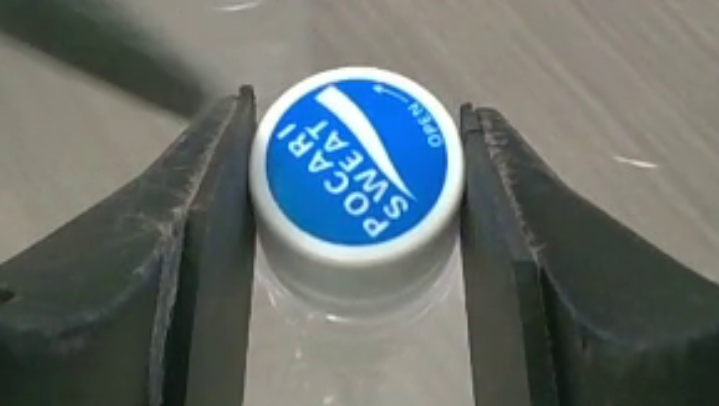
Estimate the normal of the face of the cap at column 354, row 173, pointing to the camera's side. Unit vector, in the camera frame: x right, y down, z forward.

x=0.04, y=-0.38, z=-0.92

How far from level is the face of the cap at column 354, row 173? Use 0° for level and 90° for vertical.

4 deg

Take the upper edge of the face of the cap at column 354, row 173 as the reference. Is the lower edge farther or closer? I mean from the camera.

closer

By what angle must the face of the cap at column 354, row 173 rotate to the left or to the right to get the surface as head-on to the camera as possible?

turn it left by 2 deg

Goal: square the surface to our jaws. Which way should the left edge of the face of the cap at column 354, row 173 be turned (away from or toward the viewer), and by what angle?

turn it away from the viewer by 3 deg

